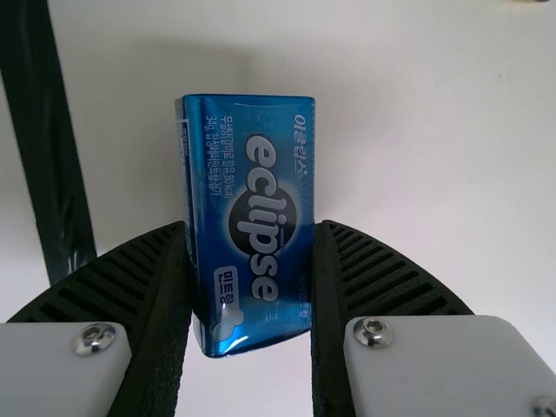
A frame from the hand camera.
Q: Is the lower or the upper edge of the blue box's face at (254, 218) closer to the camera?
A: the upper edge
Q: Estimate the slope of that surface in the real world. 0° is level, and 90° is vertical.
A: 4°
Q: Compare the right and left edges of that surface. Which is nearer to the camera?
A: the left edge
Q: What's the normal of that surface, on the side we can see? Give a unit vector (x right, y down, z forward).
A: (0.35, 0.15, -0.92)
